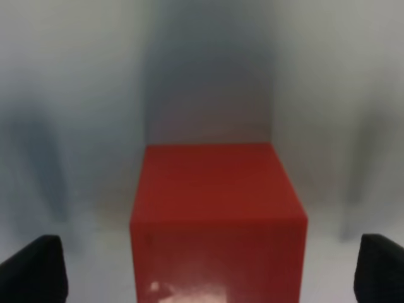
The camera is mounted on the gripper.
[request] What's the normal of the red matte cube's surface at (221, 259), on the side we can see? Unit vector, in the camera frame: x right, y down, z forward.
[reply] x=0.03, y=0.41, z=-0.91
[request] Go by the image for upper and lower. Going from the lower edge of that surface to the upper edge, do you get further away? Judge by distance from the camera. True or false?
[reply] False.
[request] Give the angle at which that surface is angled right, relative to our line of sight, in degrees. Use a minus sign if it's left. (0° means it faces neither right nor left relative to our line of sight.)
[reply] 5
